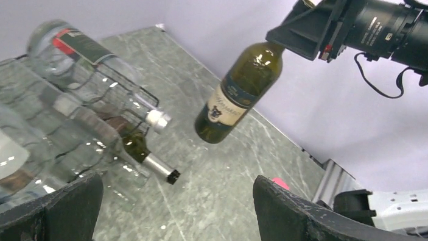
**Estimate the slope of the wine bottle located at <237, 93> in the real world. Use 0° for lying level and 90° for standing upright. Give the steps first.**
Ends: upper <277, 43>; lower <202, 138>
Axis, lower to upper (right, down, forward): x=0.50, y=-0.64, z=-0.59
Up: x=0.44, y=-0.64, z=-0.63
Result: 86°

